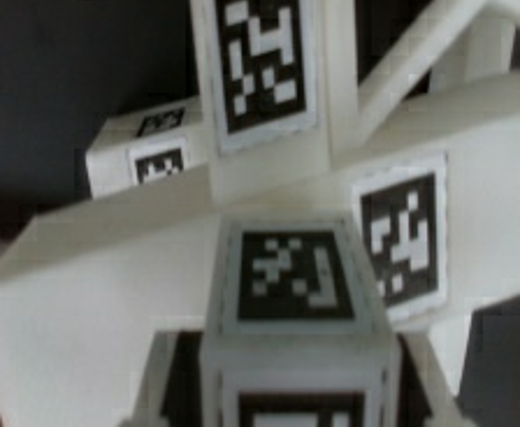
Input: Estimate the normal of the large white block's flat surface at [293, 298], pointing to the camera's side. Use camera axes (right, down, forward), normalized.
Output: [0.00, -0.90, -0.44]
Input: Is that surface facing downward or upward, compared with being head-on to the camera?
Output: Up.
